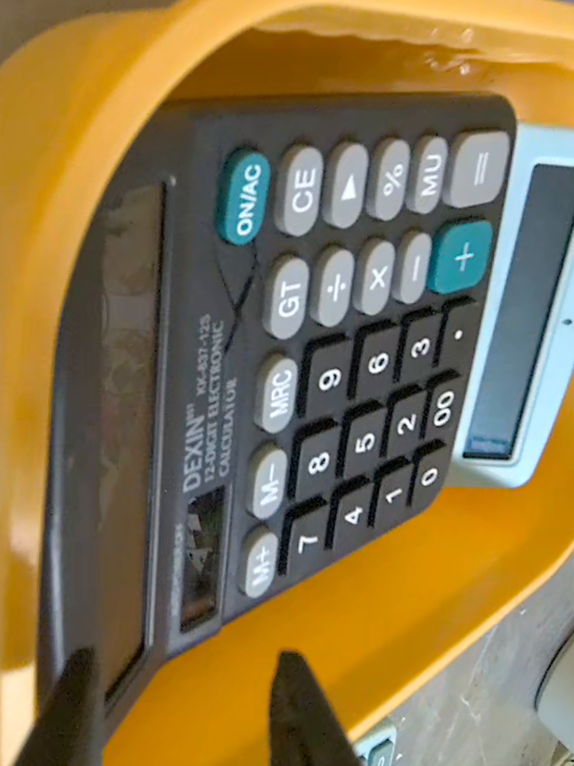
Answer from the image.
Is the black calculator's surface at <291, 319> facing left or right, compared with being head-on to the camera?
Right
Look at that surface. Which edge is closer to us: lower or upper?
Upper
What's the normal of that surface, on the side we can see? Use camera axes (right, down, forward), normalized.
[0.69, 0.40, -0.60]
